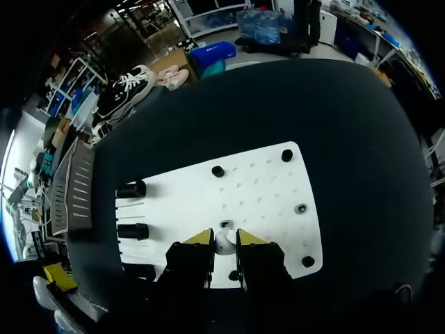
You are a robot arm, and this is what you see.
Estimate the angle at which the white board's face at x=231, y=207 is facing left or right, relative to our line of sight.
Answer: Left by 12 degrees
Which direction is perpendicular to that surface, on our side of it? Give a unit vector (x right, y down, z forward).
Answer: (-0.26, -0.31, -0.91)
